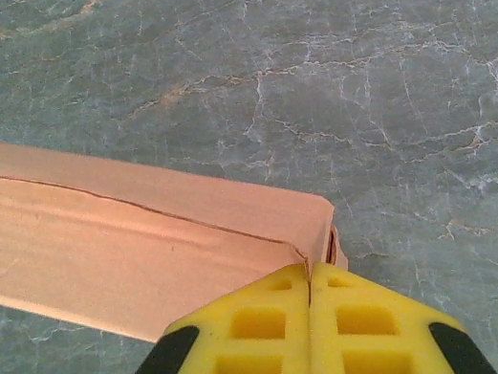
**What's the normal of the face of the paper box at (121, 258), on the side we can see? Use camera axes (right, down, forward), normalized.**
[-0.34, 0.19, -0.92]

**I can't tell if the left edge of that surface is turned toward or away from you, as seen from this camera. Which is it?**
Away from me

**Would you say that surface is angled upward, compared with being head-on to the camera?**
Nope

